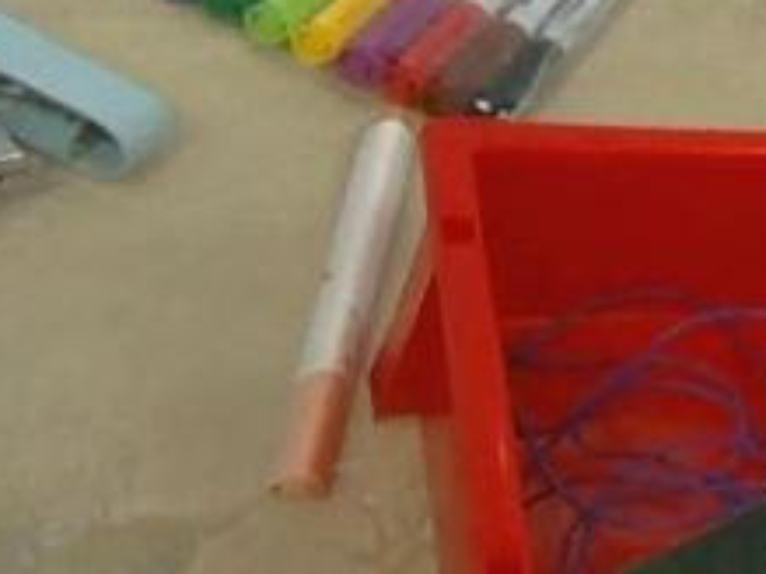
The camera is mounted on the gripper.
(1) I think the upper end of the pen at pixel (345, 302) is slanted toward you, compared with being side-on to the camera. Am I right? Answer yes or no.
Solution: No.
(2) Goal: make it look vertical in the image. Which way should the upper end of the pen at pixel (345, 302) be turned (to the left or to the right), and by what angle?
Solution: Turn it 14° left.
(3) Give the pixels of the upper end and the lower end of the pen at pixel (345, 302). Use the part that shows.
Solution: (391, 119) and (297, 495)
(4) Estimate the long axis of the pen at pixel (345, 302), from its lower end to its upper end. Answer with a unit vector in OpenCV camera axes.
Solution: (0.13, -0.81, 0.58)
